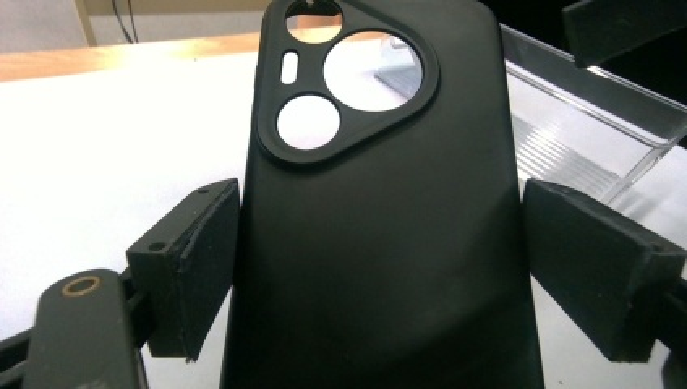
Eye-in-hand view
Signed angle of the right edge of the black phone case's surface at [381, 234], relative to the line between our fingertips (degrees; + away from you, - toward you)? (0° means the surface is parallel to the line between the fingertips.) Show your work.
Normal (right, down, forward): [0.00, -0.28, -0.96]
Line between the fingertips: [1.00, 0.00, 0.00]
Result: 0
